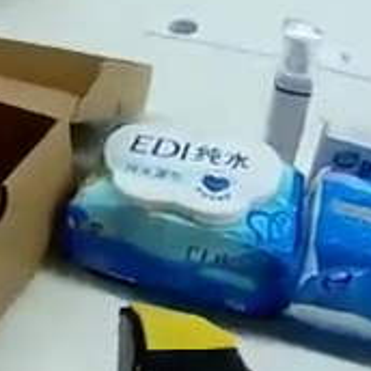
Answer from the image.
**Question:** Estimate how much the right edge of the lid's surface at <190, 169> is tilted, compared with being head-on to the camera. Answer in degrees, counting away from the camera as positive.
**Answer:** 6

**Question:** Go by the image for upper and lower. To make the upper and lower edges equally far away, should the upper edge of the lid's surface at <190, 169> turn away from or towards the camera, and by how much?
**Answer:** Turn it towards the camera by 51 degrees.

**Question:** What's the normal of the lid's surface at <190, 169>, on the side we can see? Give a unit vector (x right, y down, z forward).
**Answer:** (0.07, -0.75, -0.66)

